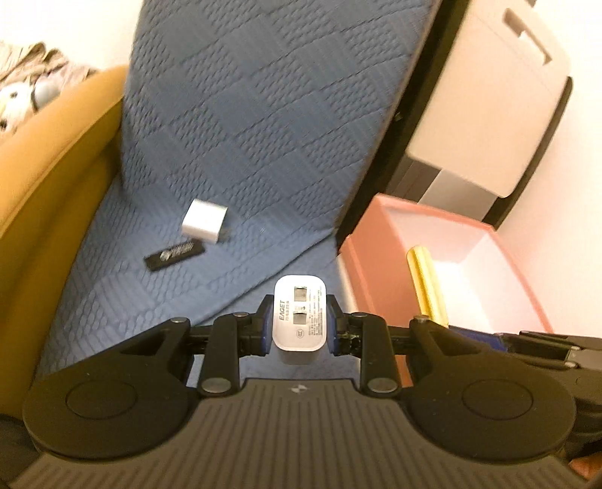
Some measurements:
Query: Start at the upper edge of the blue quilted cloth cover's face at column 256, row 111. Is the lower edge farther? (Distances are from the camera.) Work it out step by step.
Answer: Normal (right, down, forward): (0.11, 0.63, -0.77)
Result: Yes.
